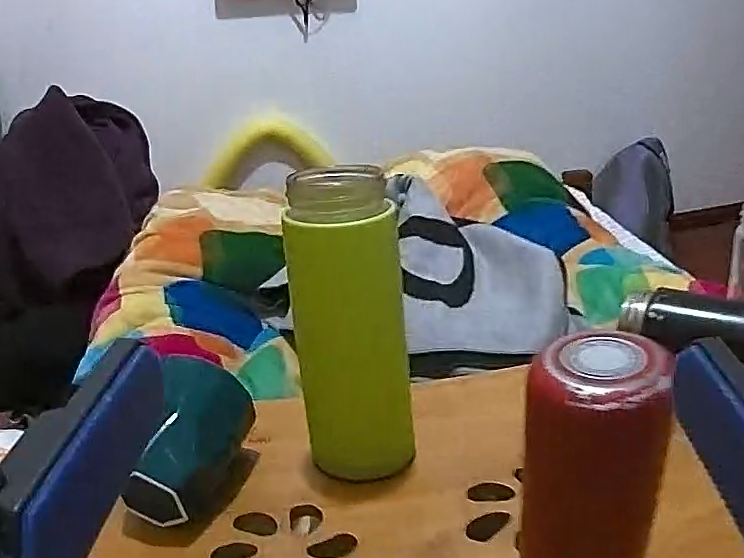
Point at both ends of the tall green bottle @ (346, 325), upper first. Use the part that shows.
(327, 167) and (370, 481)
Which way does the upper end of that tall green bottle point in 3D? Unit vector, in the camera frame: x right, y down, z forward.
x=-0.10, y=-0.93, z=-0.35
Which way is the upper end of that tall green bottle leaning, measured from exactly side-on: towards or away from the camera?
Towards.
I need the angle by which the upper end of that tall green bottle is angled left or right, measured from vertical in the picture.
Left by 8°.
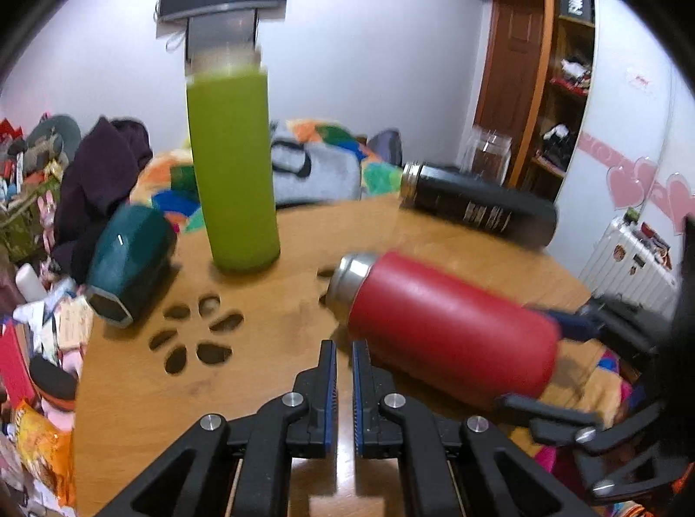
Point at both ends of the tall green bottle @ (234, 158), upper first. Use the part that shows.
(232, 46) and (251, 271)
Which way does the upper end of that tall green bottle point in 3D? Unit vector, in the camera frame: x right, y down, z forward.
x=0.06, y=-0.82, z=-0.56
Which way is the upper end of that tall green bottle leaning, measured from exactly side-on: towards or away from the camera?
Towards.
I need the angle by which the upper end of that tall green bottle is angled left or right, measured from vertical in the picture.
Left by 5°.
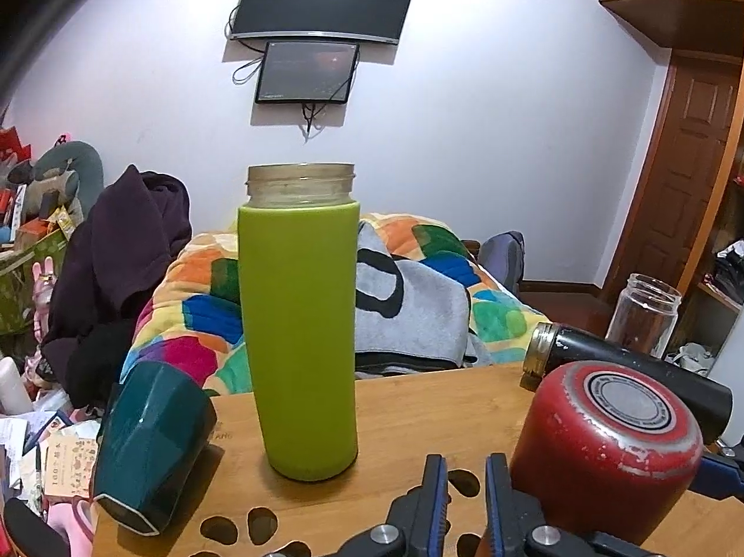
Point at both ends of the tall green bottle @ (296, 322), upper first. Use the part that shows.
(296, 164) and (319, 480)
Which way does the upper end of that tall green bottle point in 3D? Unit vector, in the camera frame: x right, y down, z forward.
x=0.03, y=-0.95, z=-0.31
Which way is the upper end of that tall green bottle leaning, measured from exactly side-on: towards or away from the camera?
Towards.
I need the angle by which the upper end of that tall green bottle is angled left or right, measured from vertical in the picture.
Left by 4°.
